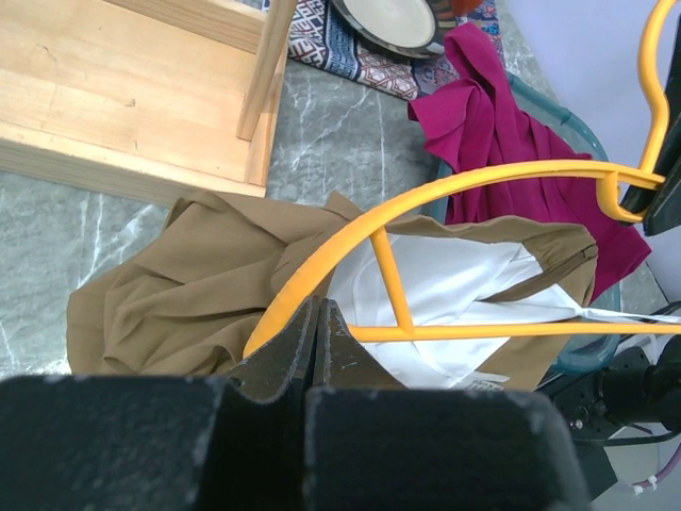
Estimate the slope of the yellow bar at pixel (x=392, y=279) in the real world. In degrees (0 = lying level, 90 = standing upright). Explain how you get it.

Ends: lower (x=410, y=331); upper (x=376, y=229)
Axis, upper to lower (right, down, forward): x=0.33, y=0.83, z=0.45
Up: x=0.39, y=-0.34, z=-0.86
Result: 33°.

